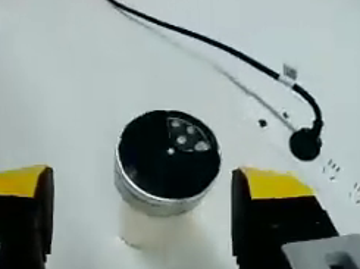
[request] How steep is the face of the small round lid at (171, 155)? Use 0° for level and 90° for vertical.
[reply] 1 degree
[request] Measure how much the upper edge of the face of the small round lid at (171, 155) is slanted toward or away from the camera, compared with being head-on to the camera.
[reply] 27 degrees away from the camera
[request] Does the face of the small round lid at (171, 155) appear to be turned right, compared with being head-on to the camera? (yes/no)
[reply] yes
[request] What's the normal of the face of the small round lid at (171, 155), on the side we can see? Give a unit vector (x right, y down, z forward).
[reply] [0.16, -0.51, -0.85]
